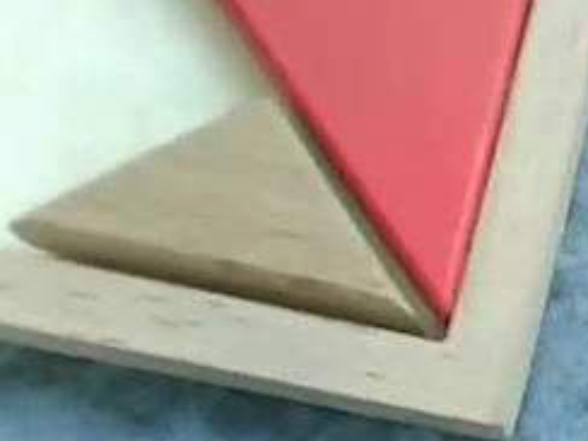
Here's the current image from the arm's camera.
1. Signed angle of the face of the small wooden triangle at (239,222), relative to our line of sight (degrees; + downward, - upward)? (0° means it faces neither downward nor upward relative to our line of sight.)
-23
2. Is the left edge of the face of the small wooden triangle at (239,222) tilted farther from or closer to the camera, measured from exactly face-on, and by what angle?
farther from the camera by 19°
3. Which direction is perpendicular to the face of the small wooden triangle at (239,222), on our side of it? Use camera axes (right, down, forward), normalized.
x=-0.27, y=-0.38, z=-0.89
